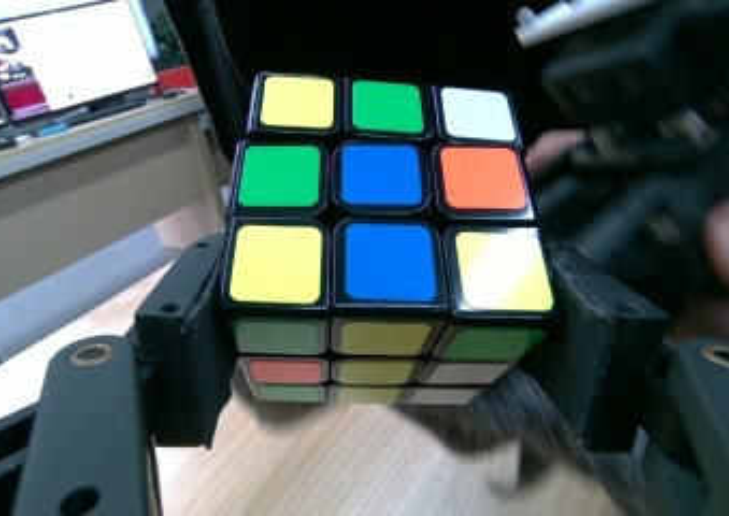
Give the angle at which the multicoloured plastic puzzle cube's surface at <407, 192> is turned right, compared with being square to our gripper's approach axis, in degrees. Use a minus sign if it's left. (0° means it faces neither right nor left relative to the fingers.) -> 3
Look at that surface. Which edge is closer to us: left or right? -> Left
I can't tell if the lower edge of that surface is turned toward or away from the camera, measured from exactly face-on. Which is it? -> Toward
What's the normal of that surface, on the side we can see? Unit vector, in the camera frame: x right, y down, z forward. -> x=0.11, y=-0.42, z=-0.90
